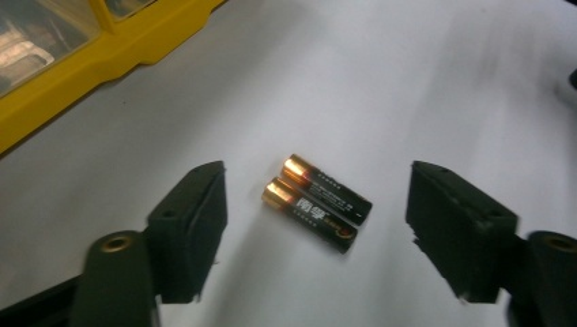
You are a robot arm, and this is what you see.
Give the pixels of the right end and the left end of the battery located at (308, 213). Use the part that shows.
(351, 242) and (267, 184)
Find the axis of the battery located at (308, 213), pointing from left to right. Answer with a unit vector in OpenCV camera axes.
x=0.82, y=0.55, z=-0.16
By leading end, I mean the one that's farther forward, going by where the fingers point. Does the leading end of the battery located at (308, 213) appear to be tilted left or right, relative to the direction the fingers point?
Left
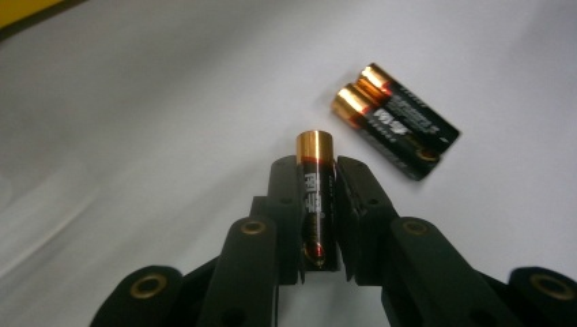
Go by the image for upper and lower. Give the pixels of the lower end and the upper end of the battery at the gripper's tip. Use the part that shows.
(320, 270) and (313, 131)
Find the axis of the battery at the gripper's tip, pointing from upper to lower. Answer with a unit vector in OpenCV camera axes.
x=0.02, y=0.96, z=-0.29
